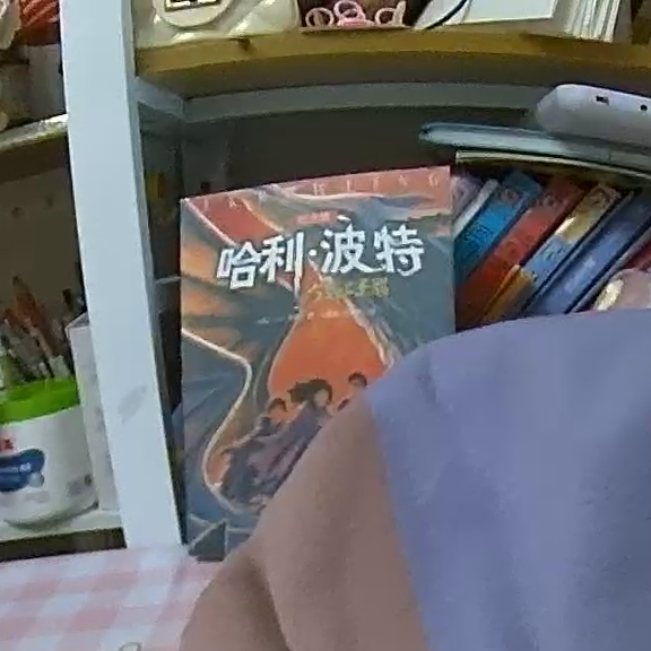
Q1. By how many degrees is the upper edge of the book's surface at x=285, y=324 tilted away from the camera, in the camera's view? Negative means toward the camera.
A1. 8

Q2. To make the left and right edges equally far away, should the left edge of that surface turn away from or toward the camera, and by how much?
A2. turn it toward the camera by 21 deg

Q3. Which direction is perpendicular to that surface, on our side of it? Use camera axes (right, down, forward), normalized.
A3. x=-0.31, y=-0.14, z=-0.94

